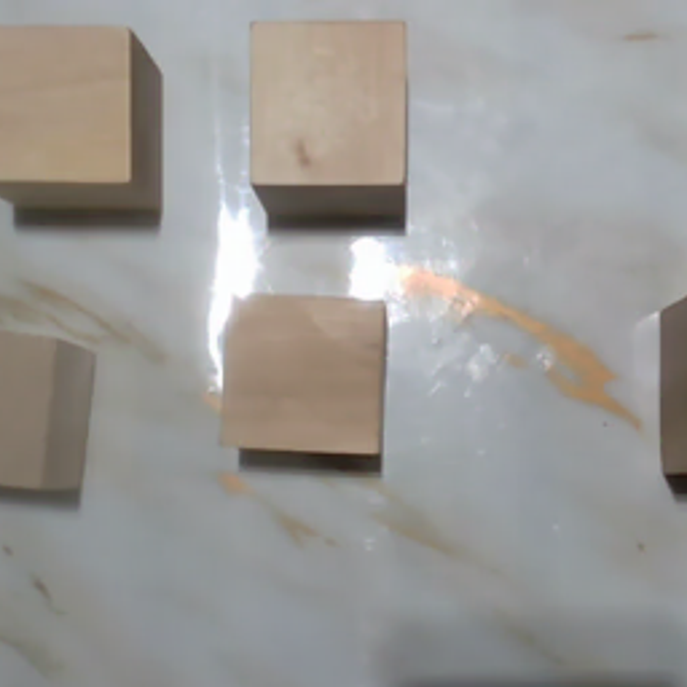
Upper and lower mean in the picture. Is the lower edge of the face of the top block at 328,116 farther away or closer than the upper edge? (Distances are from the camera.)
closer

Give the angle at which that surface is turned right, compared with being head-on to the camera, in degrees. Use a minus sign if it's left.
-4

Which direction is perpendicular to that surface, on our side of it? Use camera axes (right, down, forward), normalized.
x=-0.06, y=-0.09, z=-0.99

